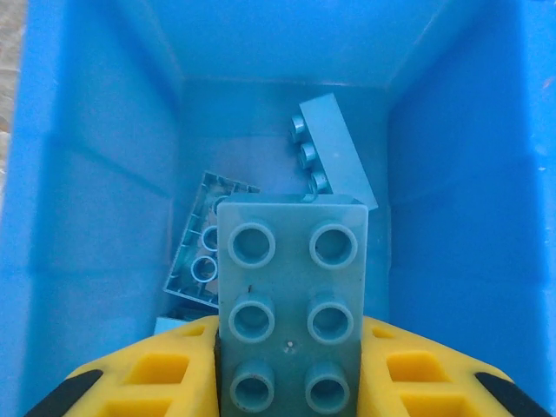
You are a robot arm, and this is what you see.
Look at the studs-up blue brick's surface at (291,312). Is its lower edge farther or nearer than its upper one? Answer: Farther.
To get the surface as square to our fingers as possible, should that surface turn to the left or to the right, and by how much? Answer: 0°.
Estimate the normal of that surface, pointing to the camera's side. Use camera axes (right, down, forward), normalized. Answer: (-0.03, 0.11, -0.99)
